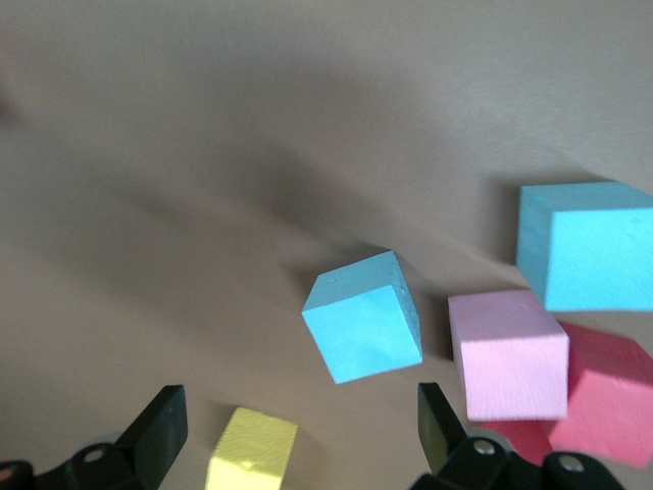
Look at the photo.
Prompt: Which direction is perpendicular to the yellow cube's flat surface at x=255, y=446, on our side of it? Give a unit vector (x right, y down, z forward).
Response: [0.23, -0.89, -0.39]

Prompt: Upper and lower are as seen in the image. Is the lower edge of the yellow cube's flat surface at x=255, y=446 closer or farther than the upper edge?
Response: closer

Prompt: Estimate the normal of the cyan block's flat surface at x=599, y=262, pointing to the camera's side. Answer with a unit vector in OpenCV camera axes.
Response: [-0.19, 0.32, -0.93]

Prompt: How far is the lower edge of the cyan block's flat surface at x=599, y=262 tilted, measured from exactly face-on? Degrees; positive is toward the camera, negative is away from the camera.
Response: -23

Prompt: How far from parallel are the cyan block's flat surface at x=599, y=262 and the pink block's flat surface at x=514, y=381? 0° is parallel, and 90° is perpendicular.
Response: 2°

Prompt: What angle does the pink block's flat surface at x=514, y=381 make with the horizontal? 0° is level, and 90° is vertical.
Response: 1°

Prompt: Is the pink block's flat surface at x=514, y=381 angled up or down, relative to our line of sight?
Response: down

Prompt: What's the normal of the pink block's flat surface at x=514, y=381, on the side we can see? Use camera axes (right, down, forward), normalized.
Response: [-0.16, 0.32, -0.93]

